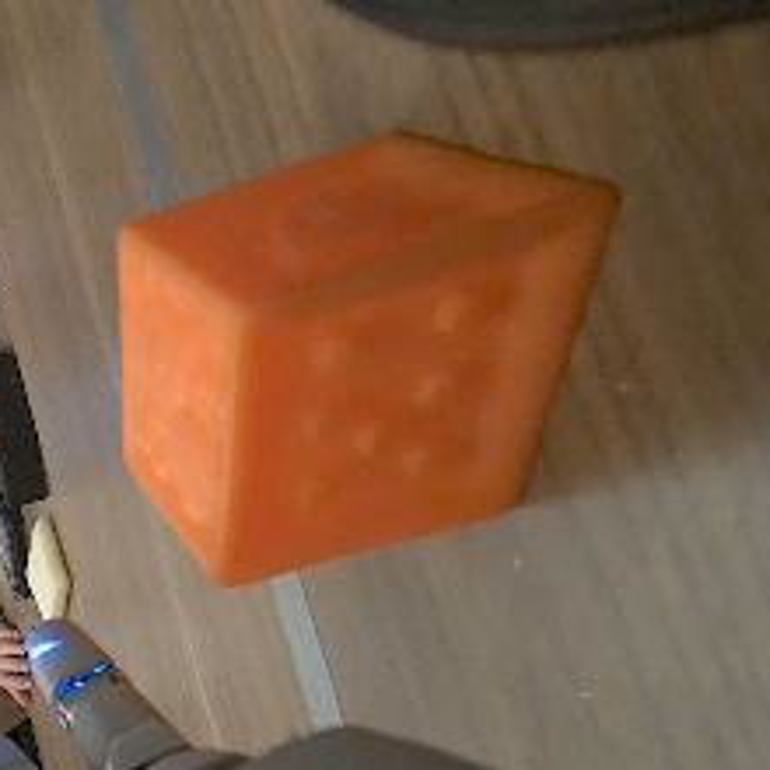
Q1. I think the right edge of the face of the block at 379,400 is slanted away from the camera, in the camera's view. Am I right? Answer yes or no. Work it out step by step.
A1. Normal (right, down, forward): (0.55, 0.38, -0.75)
Result: Yes.

